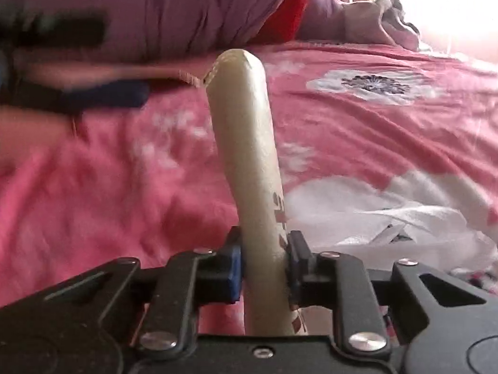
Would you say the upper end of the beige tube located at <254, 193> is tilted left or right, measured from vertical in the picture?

left

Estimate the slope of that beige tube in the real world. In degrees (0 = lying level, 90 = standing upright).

59°

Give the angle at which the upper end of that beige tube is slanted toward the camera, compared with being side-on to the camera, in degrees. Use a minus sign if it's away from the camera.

2

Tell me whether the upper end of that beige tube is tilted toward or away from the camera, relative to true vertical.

away from the camera

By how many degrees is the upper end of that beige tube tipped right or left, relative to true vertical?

left by 7°

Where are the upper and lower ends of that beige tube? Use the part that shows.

<234, 49> and <276, 336>

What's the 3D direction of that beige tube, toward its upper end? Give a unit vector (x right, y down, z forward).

(-0.14, -0.99, -0.01)

